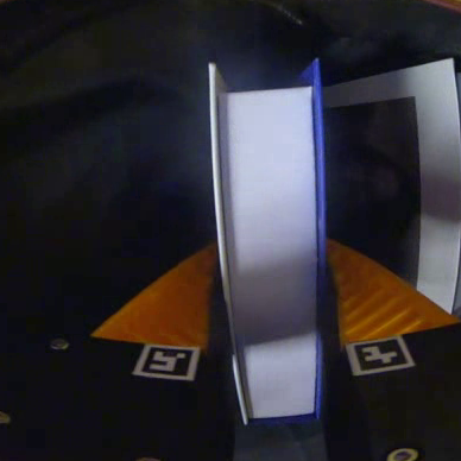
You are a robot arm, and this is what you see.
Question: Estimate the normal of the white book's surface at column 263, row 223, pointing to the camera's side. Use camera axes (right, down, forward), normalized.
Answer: [-0.08, 0.27, -0.96]

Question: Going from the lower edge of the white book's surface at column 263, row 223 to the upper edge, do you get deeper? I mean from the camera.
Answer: no

